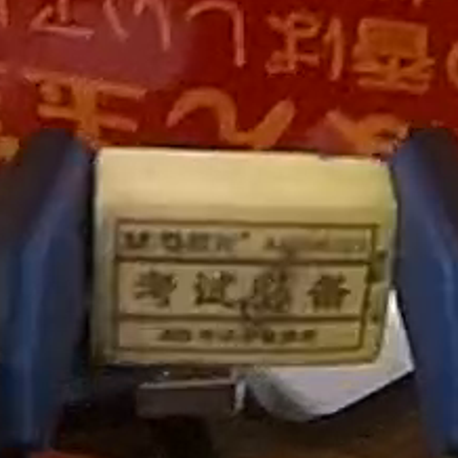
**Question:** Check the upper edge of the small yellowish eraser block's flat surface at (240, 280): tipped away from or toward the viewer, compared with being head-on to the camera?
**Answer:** Toward

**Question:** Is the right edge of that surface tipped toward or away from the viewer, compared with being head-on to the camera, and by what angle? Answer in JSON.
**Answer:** {"direction": "away", "degrees": 5}

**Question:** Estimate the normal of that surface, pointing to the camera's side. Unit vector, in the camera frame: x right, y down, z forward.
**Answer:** (0.06, 0.56, -0.83)

